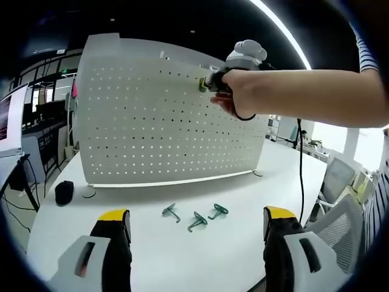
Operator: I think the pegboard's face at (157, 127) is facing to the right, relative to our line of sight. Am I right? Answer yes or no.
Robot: Yes.
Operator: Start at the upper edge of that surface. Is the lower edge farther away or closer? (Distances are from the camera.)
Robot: Farther away.
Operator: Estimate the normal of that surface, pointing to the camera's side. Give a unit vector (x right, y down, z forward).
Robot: x=0.42, y=0.30, z=-0.86
